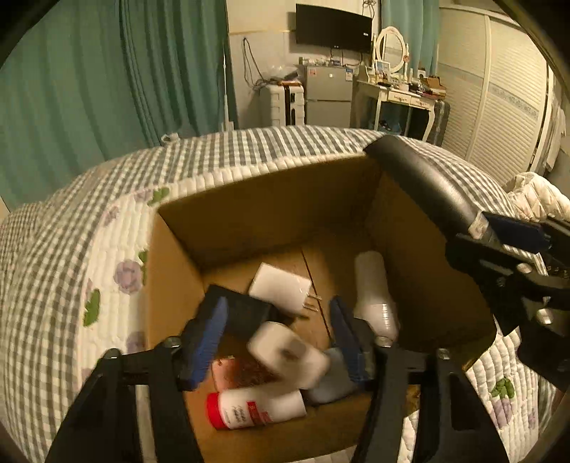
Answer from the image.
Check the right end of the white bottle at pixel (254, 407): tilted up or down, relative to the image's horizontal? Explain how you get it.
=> Ends: right (301, 395); left (207, 414)
Result: up
